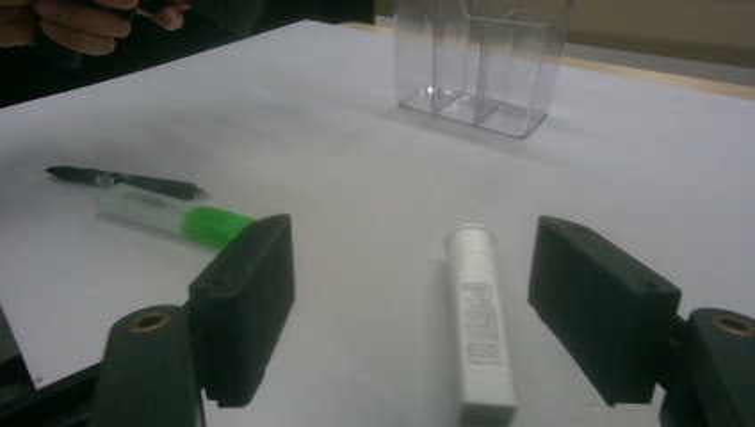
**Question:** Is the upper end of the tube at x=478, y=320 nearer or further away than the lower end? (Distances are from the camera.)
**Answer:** further away

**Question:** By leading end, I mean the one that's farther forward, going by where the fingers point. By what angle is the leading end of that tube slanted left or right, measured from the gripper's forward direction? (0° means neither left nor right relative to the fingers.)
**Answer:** right by 5 deg

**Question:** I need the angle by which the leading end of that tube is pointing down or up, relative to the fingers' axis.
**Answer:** up by 25 deg

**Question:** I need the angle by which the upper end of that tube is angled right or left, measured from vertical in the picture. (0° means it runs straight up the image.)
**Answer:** left by 7 deg

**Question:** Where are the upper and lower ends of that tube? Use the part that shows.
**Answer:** x=466, y=227 and x=492, y=426

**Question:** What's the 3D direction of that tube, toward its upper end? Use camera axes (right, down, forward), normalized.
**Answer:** (0.08, -0.66, 0.74)

